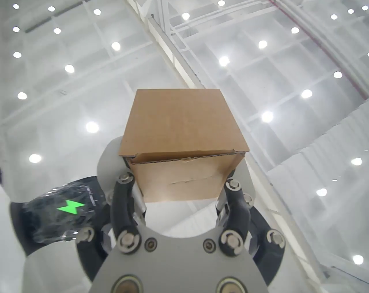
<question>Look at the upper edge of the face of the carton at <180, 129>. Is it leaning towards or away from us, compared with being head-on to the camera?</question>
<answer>away from us</answer>
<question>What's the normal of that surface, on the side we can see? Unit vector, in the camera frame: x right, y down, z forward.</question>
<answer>x=0.01, y=-0.67, z=-0.74</answer>
